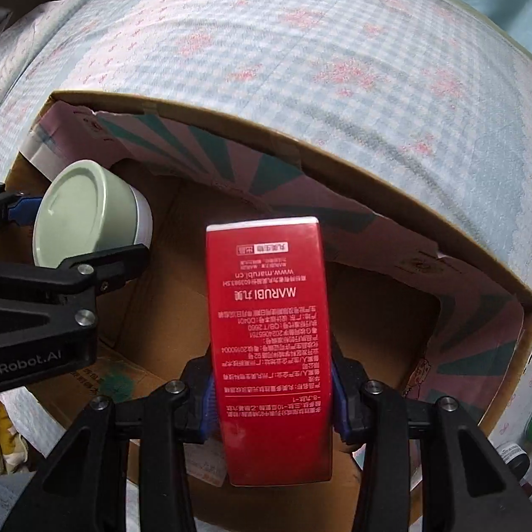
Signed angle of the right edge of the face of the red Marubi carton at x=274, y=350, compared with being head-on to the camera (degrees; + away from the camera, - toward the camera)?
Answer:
-1
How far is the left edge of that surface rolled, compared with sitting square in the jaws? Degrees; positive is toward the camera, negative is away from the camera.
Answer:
-2
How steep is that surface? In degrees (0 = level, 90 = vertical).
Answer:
7°
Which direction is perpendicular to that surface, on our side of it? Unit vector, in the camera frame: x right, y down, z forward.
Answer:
(-0.06, -0.15, -0.99)
